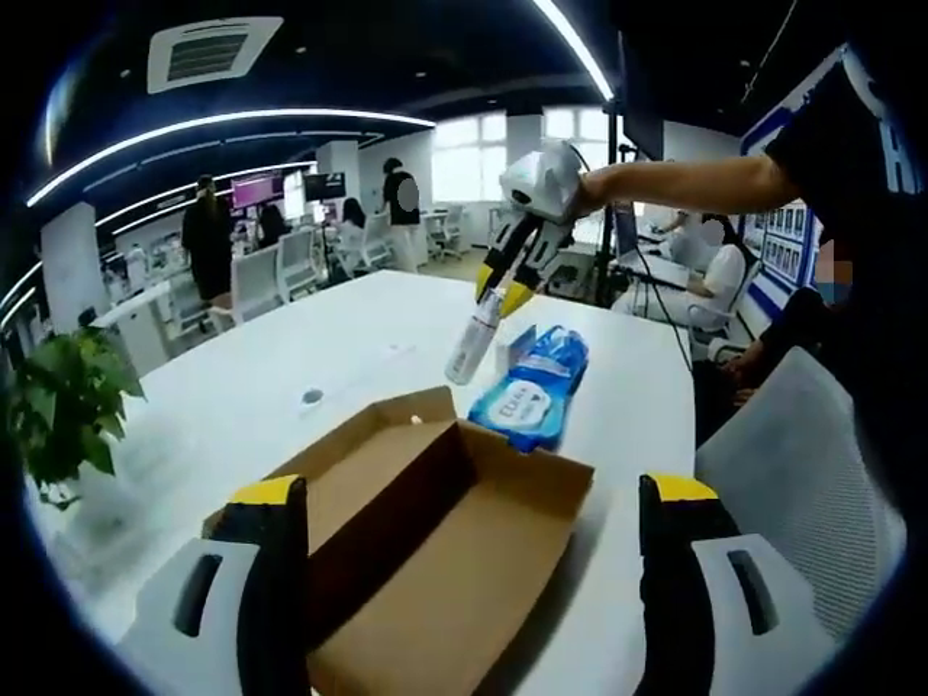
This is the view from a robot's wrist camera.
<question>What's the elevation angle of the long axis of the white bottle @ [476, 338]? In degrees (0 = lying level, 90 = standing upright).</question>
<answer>59 deg</answer>
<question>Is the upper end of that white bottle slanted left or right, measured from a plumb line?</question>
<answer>Right</answer>
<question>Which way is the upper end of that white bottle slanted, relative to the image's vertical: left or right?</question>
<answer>Right</answer>
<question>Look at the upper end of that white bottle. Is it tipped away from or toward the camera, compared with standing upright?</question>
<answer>Away from the camera</answer>
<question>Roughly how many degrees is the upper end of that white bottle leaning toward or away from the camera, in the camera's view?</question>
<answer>10 deg toward the camera</answer>
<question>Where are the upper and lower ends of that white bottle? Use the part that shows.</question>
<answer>[498, 294] and [454, 382]</answer>
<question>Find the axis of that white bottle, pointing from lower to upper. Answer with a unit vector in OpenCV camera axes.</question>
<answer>x=0.42, y=-0.88, z=-0.21</answer>
